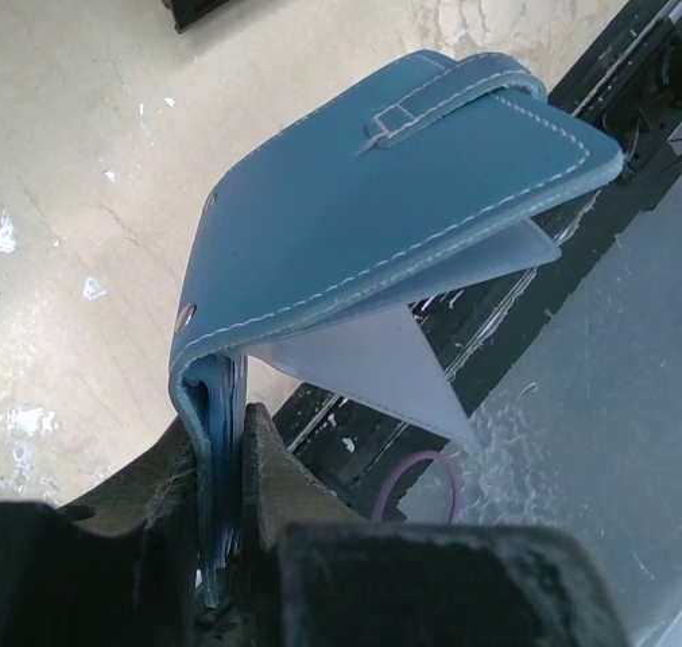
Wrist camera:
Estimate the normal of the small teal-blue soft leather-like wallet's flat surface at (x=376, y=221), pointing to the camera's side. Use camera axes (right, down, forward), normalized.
[-0.38, -0.64, -0.66]
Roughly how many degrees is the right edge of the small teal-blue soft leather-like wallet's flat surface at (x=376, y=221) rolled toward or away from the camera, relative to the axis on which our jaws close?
30° toward.
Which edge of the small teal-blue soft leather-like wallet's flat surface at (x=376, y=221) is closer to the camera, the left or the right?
Right.
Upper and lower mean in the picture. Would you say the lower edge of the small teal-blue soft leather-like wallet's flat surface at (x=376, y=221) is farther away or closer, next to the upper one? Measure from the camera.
Closer.
